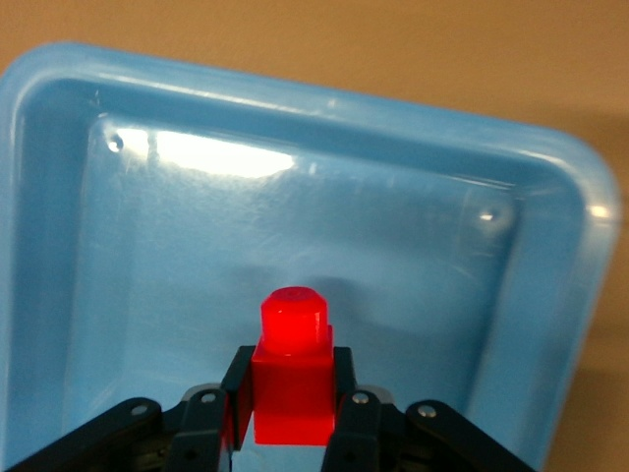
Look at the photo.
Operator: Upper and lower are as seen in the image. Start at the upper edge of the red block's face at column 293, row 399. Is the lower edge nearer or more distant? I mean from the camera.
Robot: More distant.
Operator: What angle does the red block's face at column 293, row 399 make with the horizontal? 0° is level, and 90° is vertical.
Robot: 3°.
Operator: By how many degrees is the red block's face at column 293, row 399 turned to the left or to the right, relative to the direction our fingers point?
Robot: Left by 2°.
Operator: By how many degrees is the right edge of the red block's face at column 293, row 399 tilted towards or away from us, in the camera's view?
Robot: Towards by 6°.
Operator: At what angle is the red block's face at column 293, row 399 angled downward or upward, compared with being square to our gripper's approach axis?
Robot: Down by 1°.
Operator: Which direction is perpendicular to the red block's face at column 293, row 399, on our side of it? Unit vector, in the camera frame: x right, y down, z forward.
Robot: (-0.05, 0.09, -1.00)
